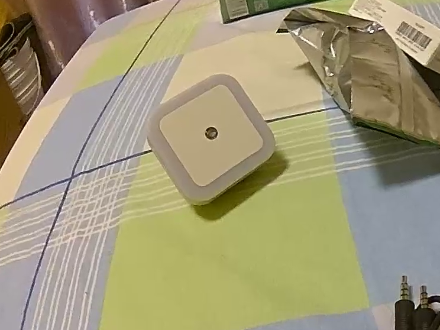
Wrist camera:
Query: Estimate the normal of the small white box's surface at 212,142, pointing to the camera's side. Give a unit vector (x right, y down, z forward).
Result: [0.10, -0.32, -0.94]
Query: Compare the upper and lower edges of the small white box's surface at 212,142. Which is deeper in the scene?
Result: The upper edge.
